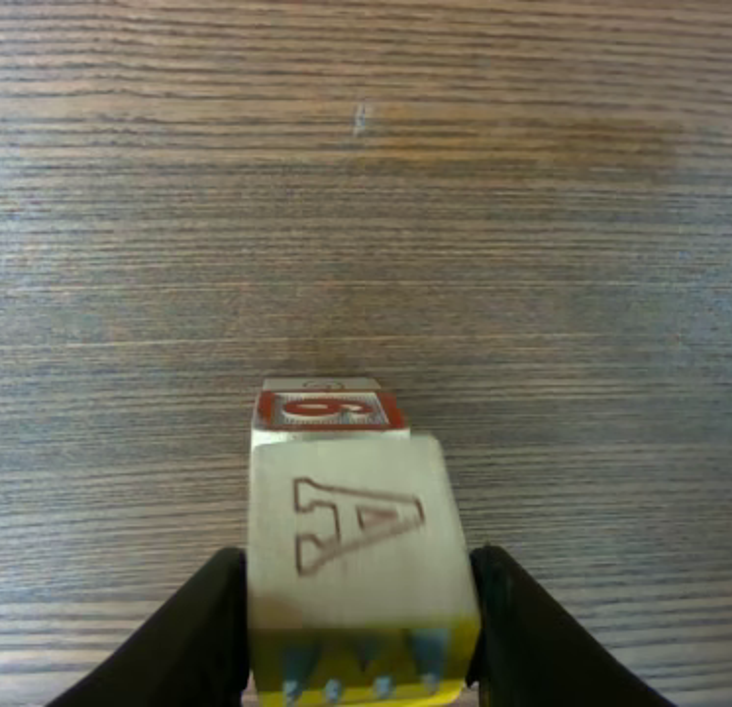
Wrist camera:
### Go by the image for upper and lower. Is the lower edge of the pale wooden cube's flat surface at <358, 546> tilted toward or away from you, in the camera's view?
Toward.

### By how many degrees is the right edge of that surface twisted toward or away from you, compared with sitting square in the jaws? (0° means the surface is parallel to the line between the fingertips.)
Away by 1°.

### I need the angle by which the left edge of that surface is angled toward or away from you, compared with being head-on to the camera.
Toward by 1°.

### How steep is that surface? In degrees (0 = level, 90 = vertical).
66°.

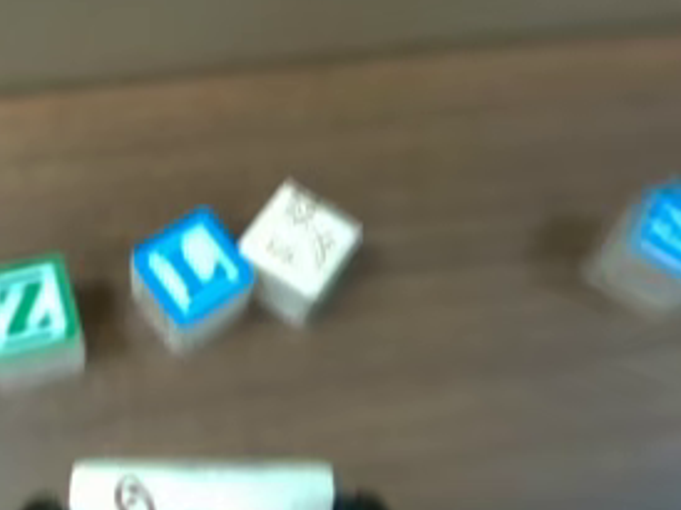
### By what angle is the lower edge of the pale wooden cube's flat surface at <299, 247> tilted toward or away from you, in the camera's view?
Toward by 21°.

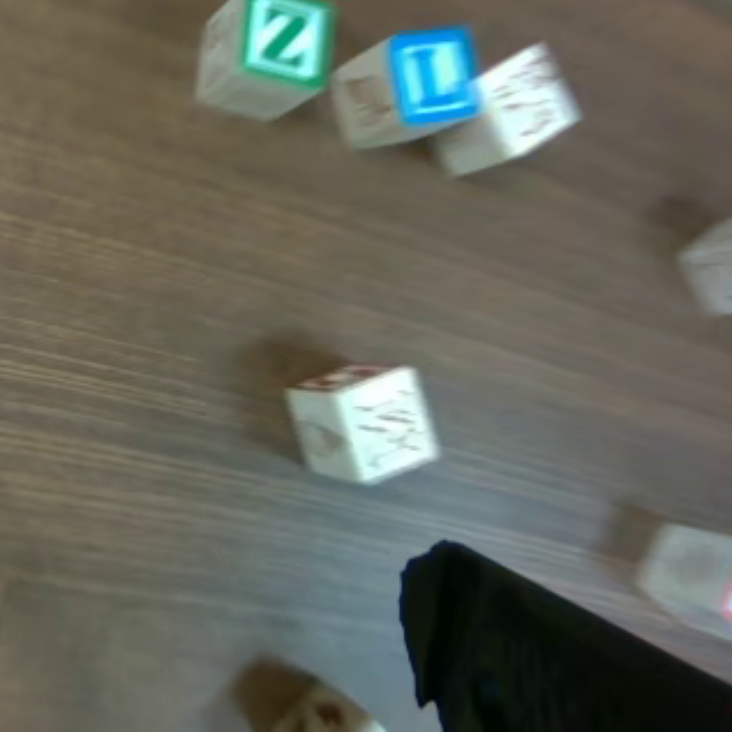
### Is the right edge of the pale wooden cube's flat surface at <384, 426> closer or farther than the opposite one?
Farther.

